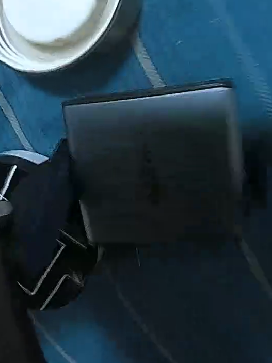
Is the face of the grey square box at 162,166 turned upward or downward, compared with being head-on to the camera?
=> Down
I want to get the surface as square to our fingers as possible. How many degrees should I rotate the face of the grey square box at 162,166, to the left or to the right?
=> Turn it 5 degrees right
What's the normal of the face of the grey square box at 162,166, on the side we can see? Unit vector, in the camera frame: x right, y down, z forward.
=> [-0.18, 0.33, -0.93]
